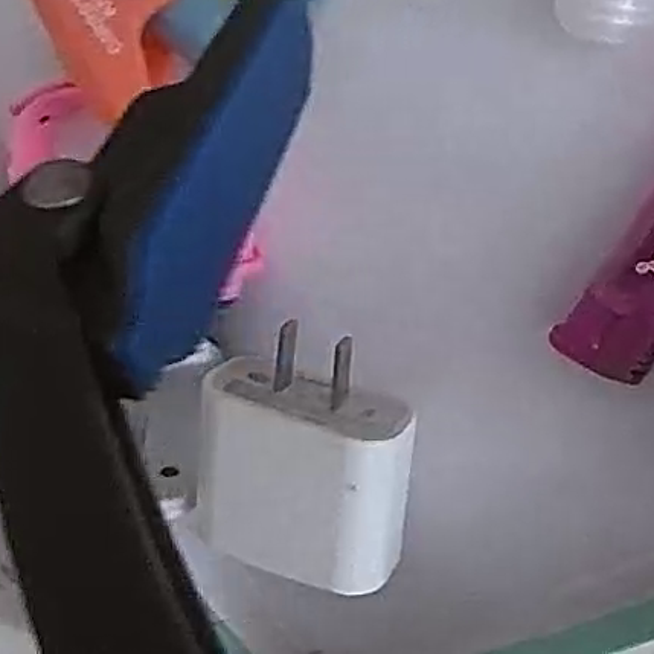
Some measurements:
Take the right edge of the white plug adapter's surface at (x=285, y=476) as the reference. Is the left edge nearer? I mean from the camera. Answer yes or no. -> No
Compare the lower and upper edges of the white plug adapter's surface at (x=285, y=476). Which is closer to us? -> Upper
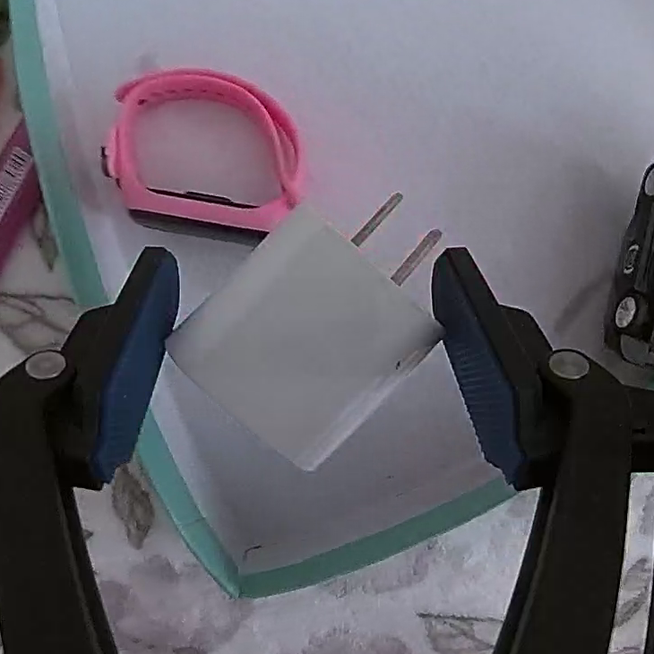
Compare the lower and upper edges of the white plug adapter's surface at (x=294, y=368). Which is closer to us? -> Upper
